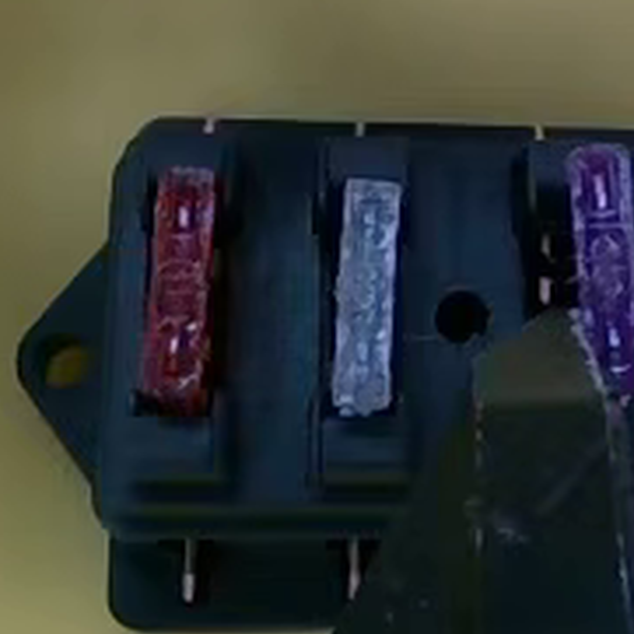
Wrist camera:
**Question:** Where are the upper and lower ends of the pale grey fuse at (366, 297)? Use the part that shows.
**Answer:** (372, 179) and (359, 415)

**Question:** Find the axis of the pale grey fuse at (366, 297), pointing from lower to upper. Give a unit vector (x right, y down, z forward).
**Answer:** x=0.06, y=-0.97, z=0.24

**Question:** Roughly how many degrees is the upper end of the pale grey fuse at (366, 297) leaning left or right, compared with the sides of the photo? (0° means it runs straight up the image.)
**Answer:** Right by 3°

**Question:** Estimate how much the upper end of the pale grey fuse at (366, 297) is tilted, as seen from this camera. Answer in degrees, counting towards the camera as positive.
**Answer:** -15

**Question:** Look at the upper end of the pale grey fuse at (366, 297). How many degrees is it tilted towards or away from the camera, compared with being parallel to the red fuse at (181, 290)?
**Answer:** Towards the camera by 5°

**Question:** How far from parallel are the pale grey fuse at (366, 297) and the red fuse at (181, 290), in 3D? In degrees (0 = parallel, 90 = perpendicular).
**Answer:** 5°

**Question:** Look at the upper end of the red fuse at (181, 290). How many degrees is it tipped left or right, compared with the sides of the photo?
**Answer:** Right by 4°

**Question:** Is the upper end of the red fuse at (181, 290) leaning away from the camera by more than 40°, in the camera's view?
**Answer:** No

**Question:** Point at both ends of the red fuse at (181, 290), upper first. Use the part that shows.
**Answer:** (189, 168) and (172, 414)

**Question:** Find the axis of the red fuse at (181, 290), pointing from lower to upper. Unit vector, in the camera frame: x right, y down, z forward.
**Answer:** x=0.02, y=-0.95, z=0.32

